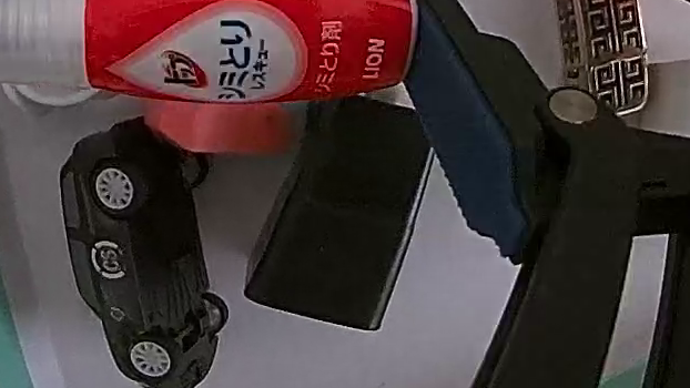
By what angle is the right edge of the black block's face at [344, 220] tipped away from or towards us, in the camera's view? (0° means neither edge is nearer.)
away from us by 7 degrees
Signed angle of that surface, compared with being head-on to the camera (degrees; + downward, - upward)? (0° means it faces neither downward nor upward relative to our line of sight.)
7
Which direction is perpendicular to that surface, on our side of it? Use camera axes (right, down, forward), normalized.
[0.13, 0.09, -0.99]
